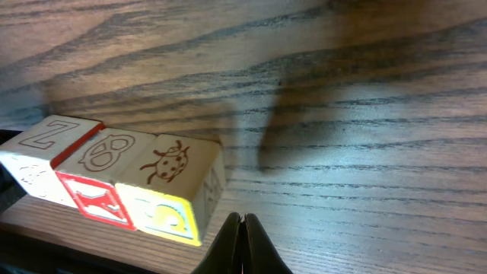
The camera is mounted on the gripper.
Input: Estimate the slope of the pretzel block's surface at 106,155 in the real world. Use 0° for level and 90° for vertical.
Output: 90 degrees.
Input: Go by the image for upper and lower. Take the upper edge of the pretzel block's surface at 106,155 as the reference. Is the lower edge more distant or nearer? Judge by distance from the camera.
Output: Nearer.
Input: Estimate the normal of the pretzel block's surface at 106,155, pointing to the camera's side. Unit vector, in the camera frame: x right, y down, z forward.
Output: [-0.05, -0.80, -0.60]
